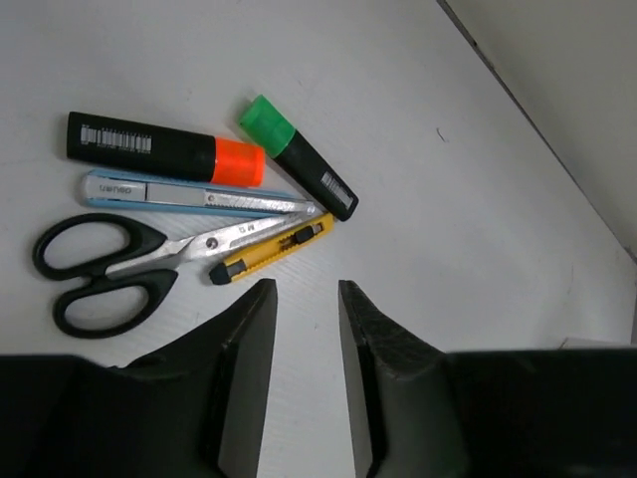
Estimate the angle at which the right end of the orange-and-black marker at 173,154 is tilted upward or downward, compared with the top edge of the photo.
down by 10°

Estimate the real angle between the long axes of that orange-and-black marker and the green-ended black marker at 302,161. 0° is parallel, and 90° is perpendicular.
32°

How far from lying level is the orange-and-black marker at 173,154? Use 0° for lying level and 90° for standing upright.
3°

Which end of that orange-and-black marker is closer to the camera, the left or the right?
left

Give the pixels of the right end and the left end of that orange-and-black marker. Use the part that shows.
264,169 and 66,135

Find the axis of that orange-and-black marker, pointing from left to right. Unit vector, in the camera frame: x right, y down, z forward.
(0.85, 0.07, 0.53)

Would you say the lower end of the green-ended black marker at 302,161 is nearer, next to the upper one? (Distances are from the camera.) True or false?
false

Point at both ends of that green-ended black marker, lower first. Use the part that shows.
352,213 and 247,106

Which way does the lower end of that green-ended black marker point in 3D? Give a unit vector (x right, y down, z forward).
(0.65, 0.59, 0.49)

